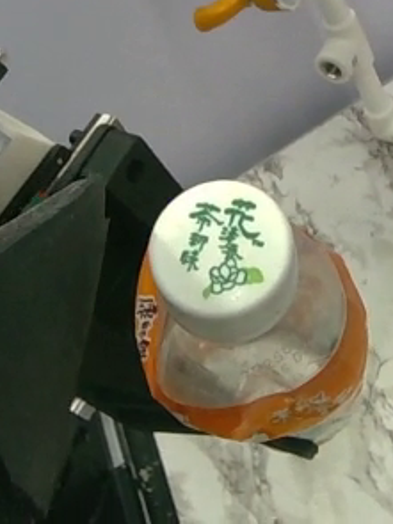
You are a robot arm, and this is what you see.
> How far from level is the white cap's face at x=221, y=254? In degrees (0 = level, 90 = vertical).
25 degrees
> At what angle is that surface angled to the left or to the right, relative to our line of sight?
To the left by 10 degrees
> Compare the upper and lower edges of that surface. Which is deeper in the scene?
The upper edge
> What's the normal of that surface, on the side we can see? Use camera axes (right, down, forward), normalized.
[-0.20, -0.24, -0.95]
